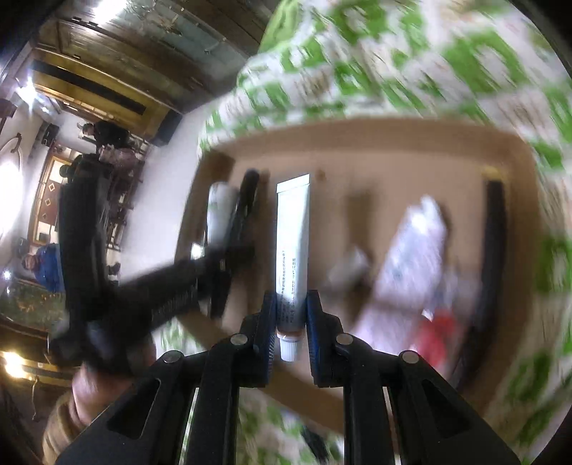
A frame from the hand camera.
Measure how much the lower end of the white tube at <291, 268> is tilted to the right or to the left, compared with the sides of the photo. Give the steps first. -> Ends: lower <290, 362>; upper <292, 173>
Result: left by 1°
